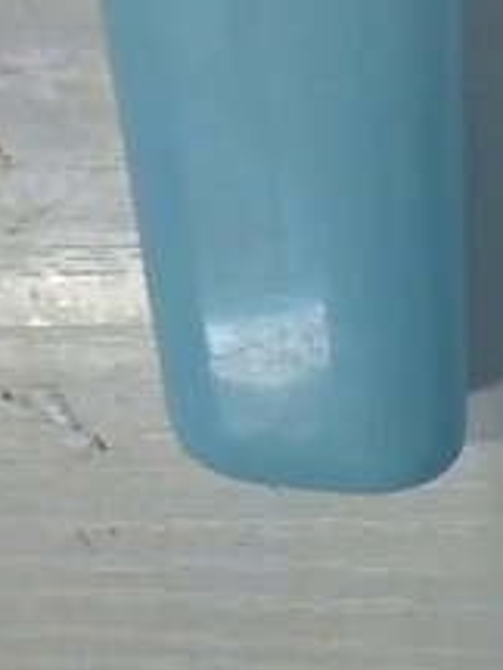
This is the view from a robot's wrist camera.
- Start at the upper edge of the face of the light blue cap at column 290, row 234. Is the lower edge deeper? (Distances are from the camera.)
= yes
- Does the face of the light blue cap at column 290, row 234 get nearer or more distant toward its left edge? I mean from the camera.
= more distant
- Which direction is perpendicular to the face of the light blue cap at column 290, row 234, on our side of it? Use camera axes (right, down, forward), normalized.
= [-0.22, 0.25, -0.94]
